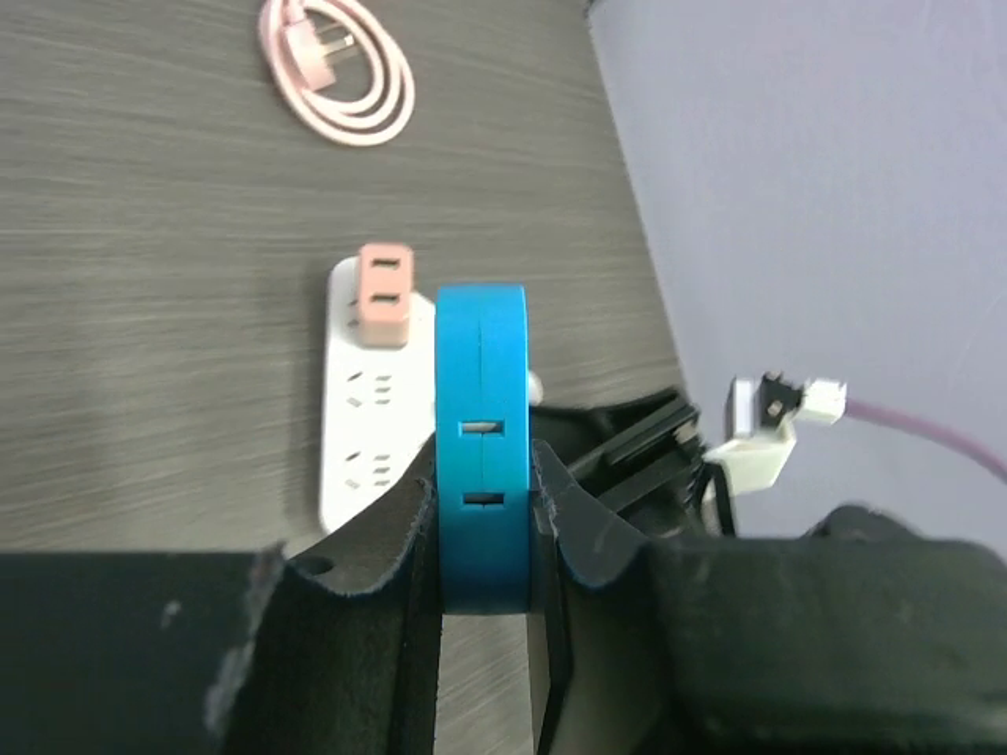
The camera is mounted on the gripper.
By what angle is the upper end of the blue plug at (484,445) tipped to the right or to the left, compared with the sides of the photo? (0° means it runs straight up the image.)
1° left
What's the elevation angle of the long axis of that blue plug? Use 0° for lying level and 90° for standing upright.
14°
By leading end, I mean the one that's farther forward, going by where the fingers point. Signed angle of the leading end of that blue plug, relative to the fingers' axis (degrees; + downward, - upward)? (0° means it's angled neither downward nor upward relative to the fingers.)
-41
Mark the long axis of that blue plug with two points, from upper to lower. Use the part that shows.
(482,283) and (486,614)
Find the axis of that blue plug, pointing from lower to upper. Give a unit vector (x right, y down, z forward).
x=-0.01, y=-1.00, z=-0.02
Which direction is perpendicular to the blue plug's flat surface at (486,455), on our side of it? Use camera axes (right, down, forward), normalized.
x=0.08, y=0.02, z=-1.00
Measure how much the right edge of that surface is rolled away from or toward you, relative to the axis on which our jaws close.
4° away
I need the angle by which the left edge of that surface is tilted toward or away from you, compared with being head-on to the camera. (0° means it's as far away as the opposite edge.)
3° toward
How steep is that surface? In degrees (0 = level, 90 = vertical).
37°
